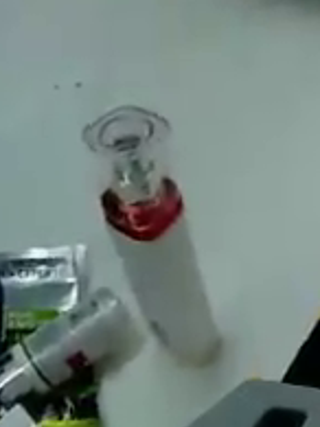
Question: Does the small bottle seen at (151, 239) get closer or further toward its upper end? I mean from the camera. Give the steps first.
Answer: Ends: upper (120, 109); lower (200, 363)
Axis, lower to upper (right, down, forward): (-0.20, -0.80, -0.57)
Result: Closer

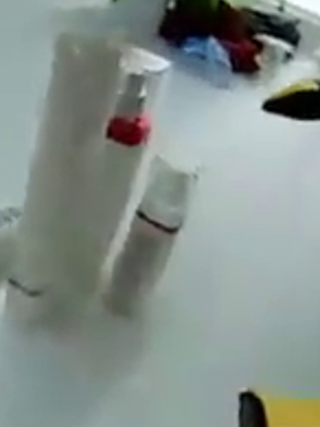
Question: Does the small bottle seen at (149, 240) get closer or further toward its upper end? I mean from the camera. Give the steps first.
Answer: Ends: upper (178, 166); lower (117, 312)
Axis, lower to upper (right, down, forward): (0.33, -0.81, -0.49)
Result: Closer

